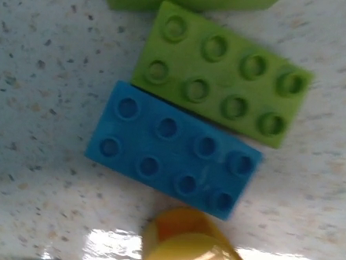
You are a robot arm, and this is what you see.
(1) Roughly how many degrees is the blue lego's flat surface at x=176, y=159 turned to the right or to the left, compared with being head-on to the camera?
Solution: 6 degrees right
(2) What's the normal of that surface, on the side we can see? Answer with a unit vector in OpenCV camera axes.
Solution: [0.09, 0.04, -0.99]
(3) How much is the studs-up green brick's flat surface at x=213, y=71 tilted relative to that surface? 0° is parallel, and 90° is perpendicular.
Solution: 2 degrees
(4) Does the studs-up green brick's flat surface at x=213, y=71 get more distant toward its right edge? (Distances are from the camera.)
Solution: yes
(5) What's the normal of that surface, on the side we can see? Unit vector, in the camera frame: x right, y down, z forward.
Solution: [0.09, 0.08, -0.99]
